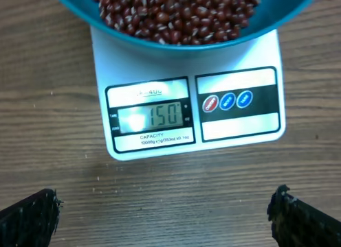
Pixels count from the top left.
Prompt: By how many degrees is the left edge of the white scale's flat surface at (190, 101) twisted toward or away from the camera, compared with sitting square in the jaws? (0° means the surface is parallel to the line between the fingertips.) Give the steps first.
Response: Normal (right, down, forward): (0.04, 0.08, -1.00)
Line between the fingertips: (1.00, 0.01, 0.02)
Result: 2° toward.

